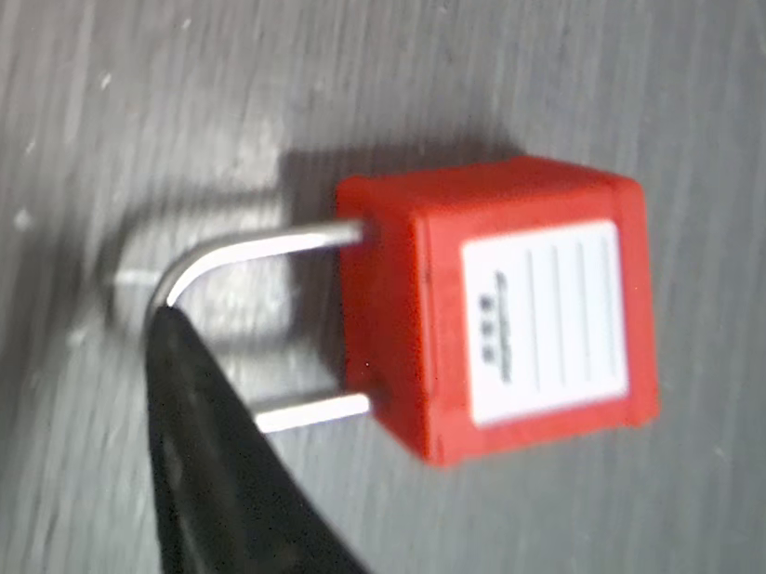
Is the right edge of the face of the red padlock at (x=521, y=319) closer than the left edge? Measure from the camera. no
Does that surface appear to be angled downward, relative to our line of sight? yes
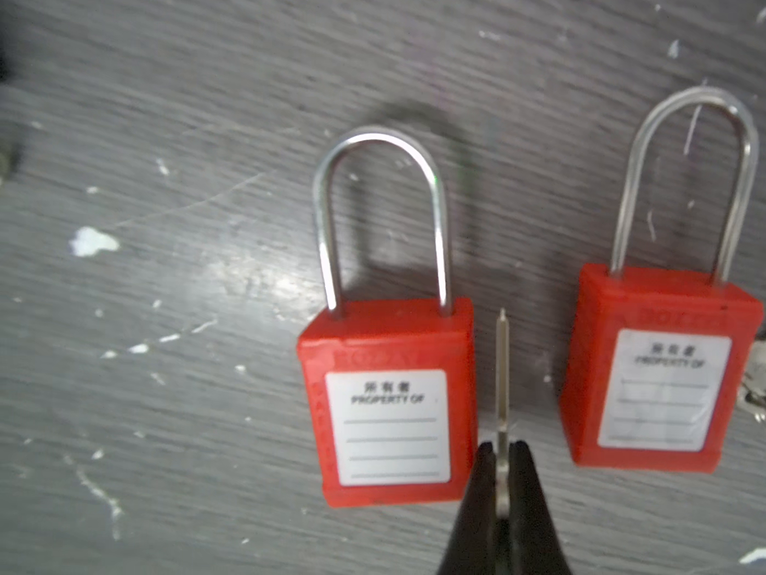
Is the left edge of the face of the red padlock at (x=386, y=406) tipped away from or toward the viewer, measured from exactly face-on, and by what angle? 13 degrees away
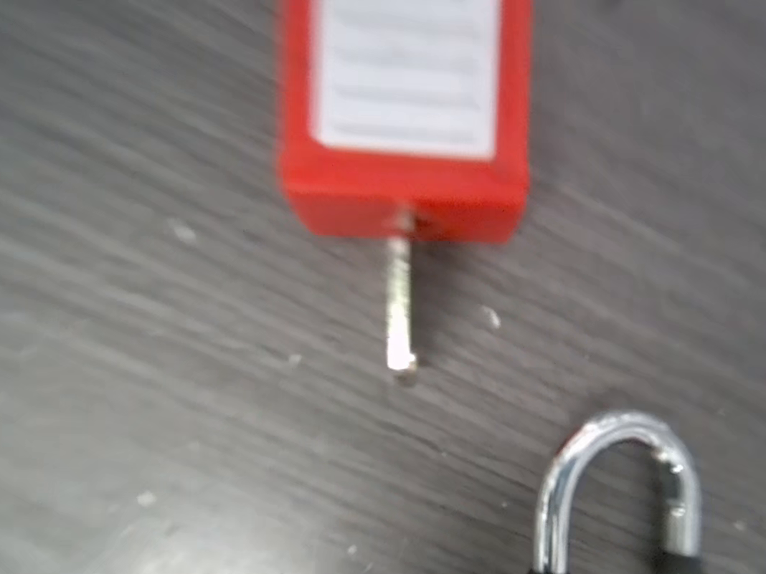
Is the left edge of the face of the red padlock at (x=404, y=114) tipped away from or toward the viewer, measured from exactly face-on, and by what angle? 3 degrees away
